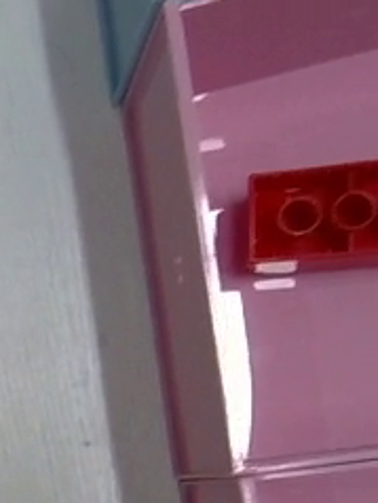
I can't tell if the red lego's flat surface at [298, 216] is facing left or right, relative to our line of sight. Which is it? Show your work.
Normal (right, down, forward): [0.16, -0.25, -0.96]
Result: Right.
